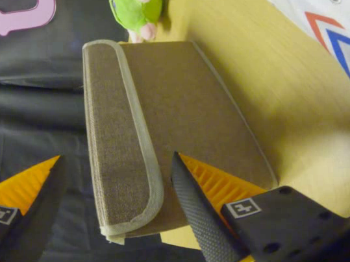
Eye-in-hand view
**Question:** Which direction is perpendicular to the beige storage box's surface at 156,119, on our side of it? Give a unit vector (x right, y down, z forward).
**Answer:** [0.40, -0.46, -0.79]

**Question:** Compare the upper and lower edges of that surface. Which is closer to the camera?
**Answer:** the lower edge

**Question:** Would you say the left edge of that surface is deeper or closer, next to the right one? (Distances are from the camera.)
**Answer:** closer

